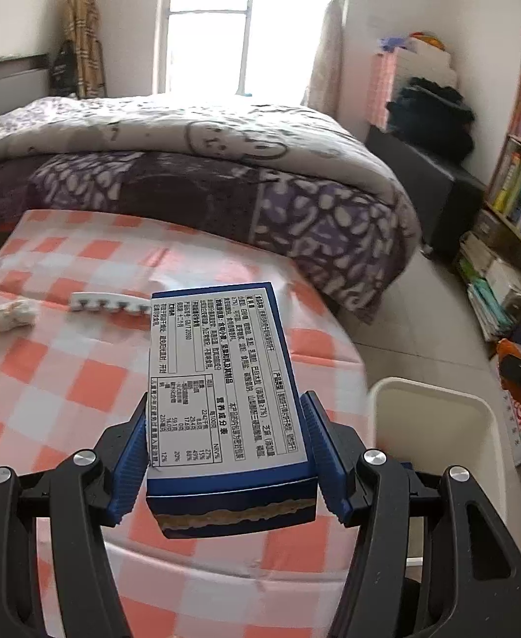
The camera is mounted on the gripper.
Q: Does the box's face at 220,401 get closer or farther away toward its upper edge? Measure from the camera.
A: farther away
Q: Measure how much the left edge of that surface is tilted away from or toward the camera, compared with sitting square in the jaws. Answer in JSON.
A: {"direction": "away", "degrees": 2}
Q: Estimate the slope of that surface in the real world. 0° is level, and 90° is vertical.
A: 6°
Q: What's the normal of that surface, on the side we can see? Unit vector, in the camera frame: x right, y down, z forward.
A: [0.05, -0.65, -0.76]
